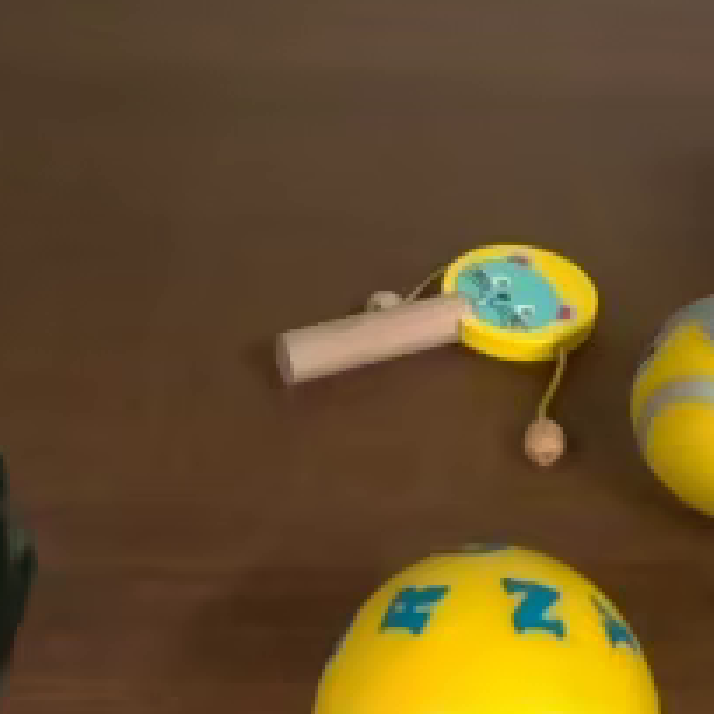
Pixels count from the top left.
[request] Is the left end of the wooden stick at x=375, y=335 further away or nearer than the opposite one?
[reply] nearer
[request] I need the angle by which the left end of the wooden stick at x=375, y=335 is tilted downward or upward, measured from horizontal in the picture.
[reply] 13 degrees downward
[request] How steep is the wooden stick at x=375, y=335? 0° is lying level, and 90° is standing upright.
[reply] 6 degrees
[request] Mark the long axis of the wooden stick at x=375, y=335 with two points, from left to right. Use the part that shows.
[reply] x=278, y=358 and x=469, y=313
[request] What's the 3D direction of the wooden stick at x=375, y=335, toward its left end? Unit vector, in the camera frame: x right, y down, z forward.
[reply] x=-0.92, y=0.21, z=-0.32
